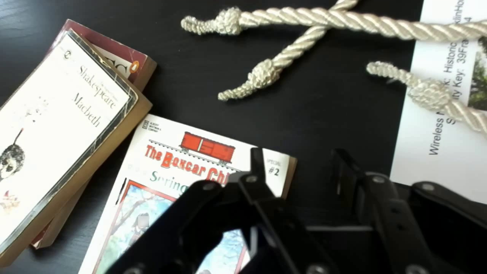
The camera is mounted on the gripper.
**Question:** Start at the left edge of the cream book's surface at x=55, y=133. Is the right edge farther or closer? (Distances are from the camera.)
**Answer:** Closer.

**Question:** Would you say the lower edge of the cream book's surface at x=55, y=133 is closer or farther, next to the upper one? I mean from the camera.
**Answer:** Closer.

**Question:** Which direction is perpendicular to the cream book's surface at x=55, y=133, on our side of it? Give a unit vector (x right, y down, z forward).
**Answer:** [-0.27, -0.18, -0.94]

